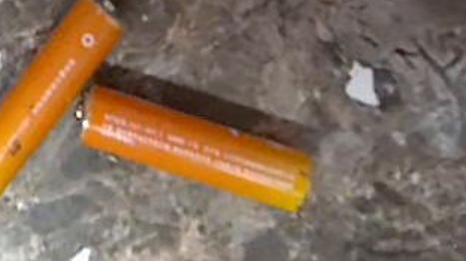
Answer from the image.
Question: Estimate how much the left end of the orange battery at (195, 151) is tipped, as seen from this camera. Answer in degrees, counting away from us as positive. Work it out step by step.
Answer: Ends: left (84, 114); right (310, 189)
Axis, right to left (right, down, forward): (-0.94, -0.26, -0.21)
Result: -10

